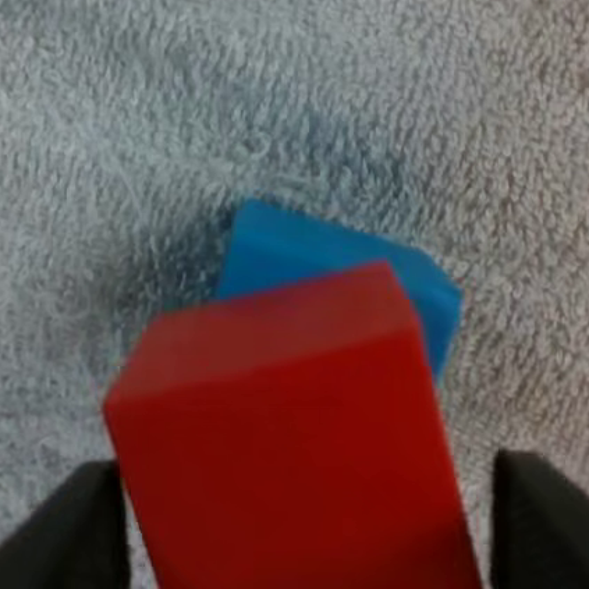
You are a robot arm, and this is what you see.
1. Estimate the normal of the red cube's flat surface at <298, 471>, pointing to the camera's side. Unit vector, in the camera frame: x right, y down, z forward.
(0.05, 0.25, -0.97)
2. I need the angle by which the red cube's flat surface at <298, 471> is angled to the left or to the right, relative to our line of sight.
Right by 3 degrees
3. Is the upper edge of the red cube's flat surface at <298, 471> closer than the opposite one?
Yes
